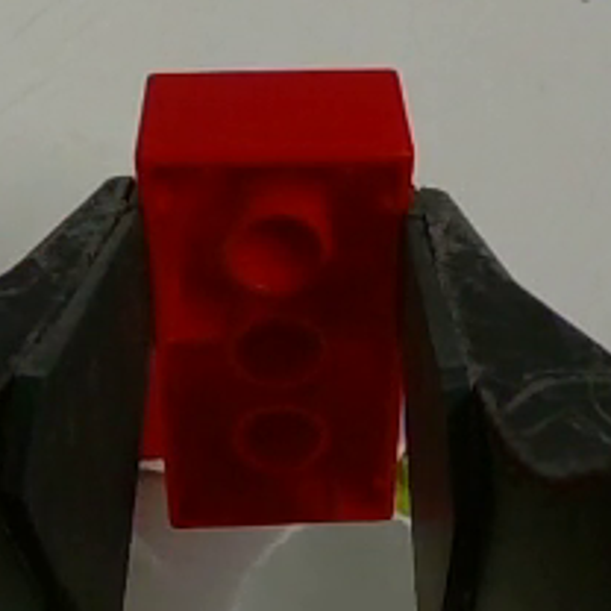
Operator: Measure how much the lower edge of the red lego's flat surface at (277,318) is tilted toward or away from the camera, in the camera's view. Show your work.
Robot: Normal (right, down, forward): [0.05, 0.63, -0.78]
Result: 40° away from the camera
